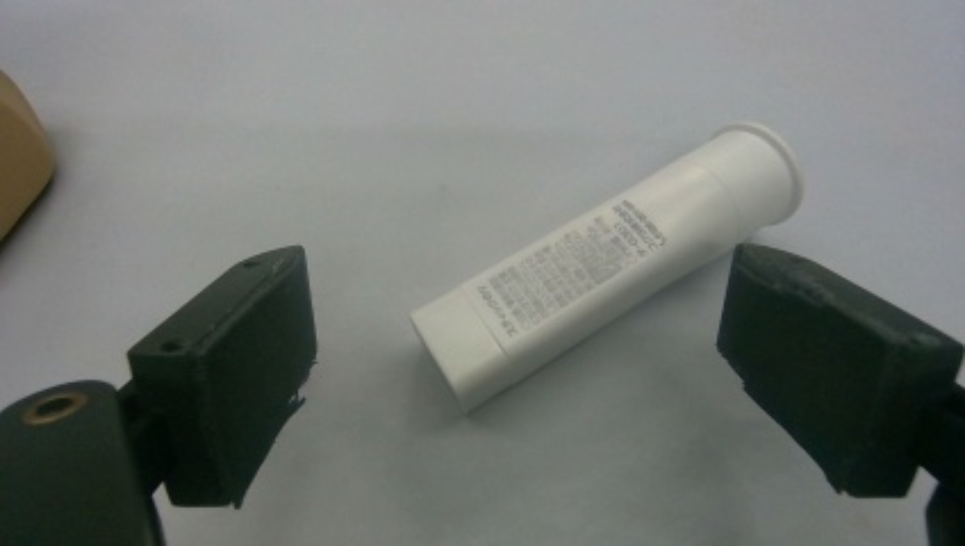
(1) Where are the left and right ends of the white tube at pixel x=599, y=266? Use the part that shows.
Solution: x=438, y=369 and x=786, y=146
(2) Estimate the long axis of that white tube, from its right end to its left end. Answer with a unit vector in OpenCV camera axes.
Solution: (-0.84, 0.51, -0.21)
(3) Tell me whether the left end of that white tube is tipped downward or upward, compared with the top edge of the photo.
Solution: Downward.
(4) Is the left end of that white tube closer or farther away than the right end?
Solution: Closer.
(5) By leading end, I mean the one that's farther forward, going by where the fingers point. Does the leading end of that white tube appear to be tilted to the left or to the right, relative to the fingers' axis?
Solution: To the right.
